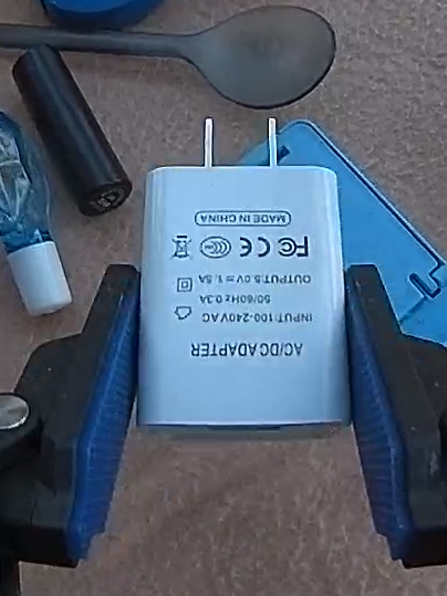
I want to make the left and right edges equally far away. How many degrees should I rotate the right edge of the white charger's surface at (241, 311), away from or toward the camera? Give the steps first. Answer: Normal (right, down, forward): (-0.02, -0.15, -0.99)
Result: 0°
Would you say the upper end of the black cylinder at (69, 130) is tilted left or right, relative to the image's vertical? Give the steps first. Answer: Ends: upper (30, 48); lower (111, 211)
Result: left
